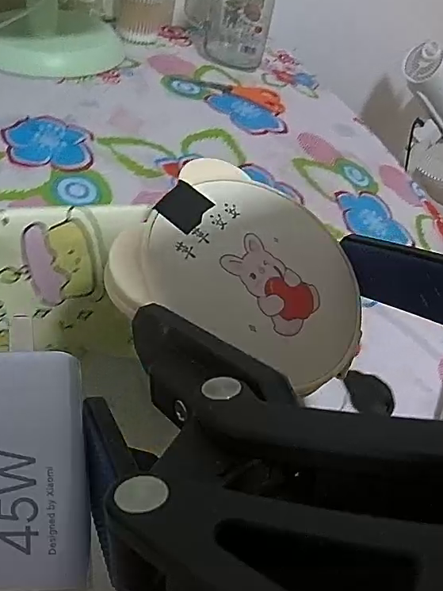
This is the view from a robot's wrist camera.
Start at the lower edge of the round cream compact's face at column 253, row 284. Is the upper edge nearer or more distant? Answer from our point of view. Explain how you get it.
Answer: Normal (right, down, forward): [0.32, -0.48, -0.82]
Result: more distant
